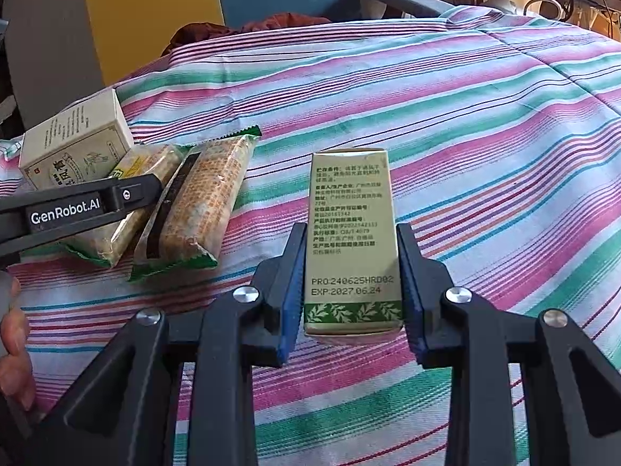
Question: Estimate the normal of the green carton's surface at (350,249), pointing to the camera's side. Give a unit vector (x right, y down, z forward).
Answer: [-0.17, -0.44, -0.88]

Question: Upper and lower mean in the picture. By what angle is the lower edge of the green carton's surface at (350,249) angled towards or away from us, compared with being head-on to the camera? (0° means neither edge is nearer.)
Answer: 23 deg towards

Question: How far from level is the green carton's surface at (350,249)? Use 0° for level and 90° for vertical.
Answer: 12 deg

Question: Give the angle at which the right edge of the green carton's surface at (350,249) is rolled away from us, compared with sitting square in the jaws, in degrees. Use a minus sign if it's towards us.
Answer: -4

